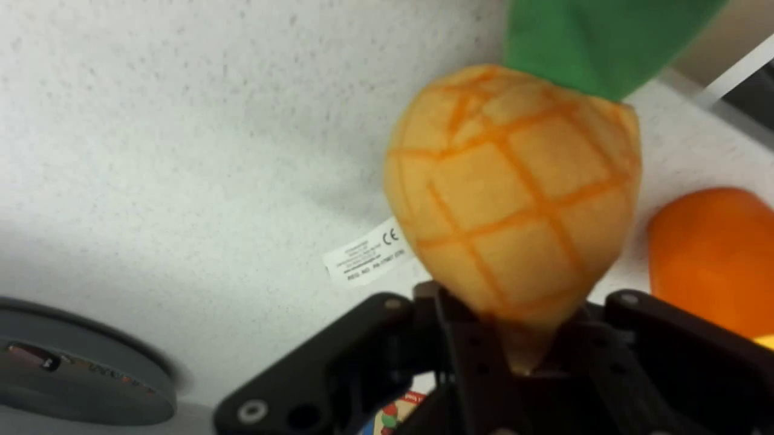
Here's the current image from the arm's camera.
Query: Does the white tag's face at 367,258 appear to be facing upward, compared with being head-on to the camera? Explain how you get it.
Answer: Normal (right, down, forward): [-0.05, 0.73, -0.68]
Result: no
